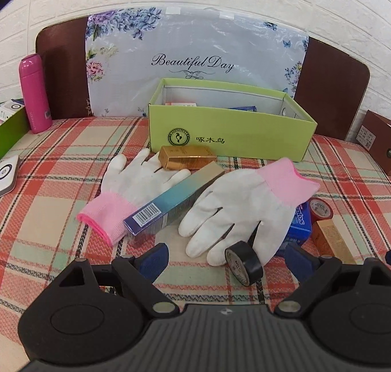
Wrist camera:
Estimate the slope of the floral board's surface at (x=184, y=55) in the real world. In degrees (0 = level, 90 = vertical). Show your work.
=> Normal (right, down, forward): (0.01, 0.66, -0.75)
Up: (0.07, -0.72, -0.69)
Result: 87 deg
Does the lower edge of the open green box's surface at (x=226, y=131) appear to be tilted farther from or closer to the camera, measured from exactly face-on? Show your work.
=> Normal (right, down, forward): (0.02, 0.70, -0.71)
Result: Farther
